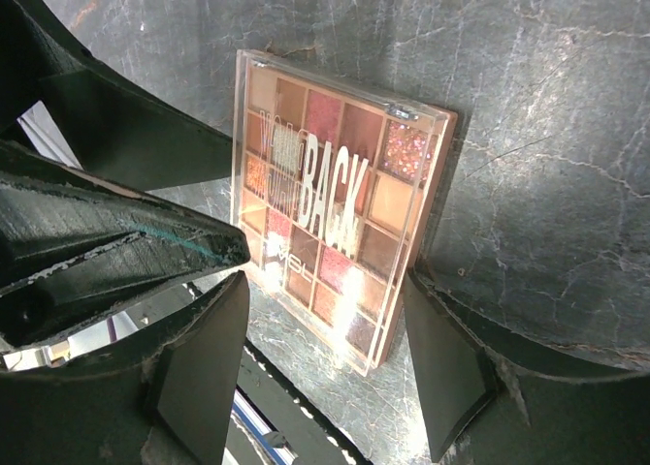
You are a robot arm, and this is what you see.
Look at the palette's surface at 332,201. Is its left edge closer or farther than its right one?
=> farther
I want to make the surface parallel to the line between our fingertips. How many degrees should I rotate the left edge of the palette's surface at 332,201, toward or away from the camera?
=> turn it toward the camera by 45°
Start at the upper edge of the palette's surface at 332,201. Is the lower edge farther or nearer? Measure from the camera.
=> farther
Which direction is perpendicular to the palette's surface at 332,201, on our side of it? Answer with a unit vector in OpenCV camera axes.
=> x=-0.71, y=0.23, z=-0.66
